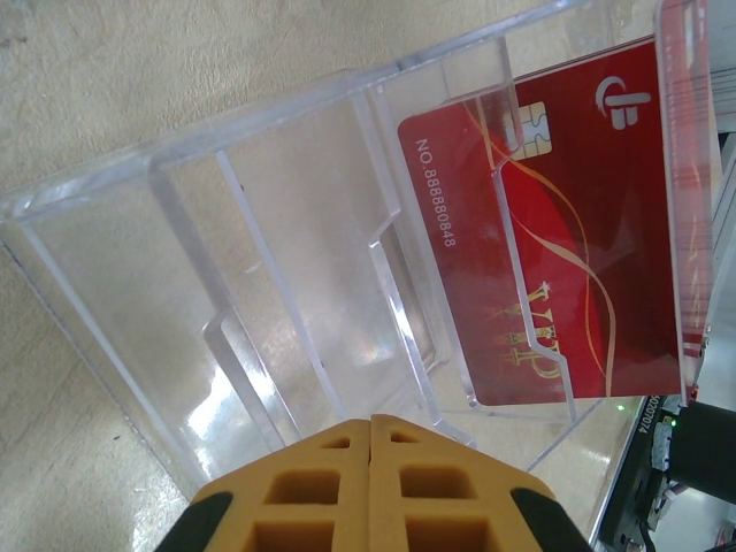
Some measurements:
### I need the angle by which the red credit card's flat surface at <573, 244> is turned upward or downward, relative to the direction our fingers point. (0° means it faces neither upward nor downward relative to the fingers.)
down by 7 deg

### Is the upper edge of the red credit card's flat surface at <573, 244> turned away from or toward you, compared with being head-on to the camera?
toward

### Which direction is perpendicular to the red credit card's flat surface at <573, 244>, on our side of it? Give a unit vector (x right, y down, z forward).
[-0.43, 0.50, -0.75]

